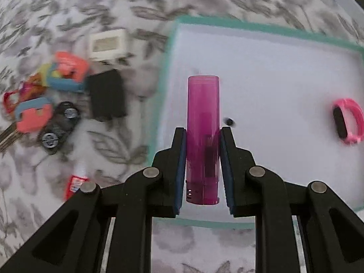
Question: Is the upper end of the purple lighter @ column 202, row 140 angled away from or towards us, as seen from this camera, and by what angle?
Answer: 6 deg towards us

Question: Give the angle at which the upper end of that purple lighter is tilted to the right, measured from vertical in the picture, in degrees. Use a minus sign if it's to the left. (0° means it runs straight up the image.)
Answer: 1

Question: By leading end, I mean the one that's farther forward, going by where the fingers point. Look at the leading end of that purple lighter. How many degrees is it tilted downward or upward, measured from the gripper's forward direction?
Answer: 64 deg upward

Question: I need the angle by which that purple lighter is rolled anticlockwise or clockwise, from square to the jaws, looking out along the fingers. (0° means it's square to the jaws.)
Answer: 1 deg clockwise

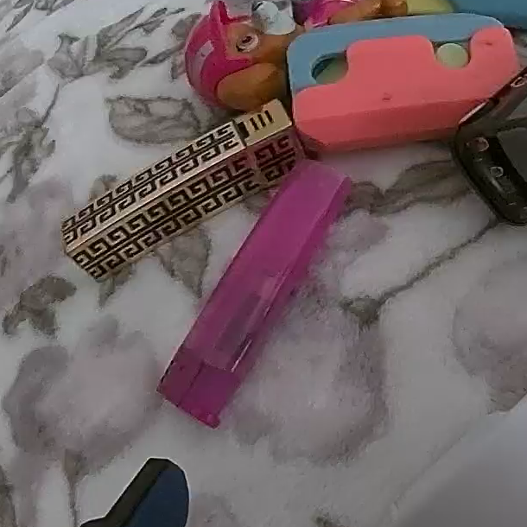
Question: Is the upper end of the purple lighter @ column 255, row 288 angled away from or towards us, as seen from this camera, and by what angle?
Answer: 14 deg away from us

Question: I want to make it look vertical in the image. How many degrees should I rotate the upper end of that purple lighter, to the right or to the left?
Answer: turn it 31 deg to the left

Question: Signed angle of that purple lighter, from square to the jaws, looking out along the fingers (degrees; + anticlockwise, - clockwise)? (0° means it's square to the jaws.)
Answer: -30

